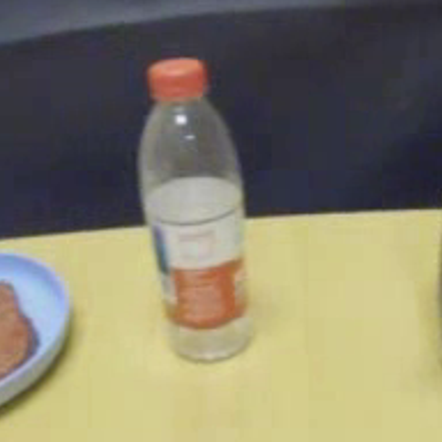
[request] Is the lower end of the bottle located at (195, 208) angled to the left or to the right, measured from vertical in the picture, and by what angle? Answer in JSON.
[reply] {"direction": "right", "degrees": 8}
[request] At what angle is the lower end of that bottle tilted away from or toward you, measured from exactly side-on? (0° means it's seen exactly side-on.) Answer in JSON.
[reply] {"direction": "away", "degrees": 24}
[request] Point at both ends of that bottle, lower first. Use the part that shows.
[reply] (215, 360) and (173, 58)
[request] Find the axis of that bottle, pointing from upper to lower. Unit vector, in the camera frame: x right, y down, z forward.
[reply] [0.09, 0.91, 0.40]
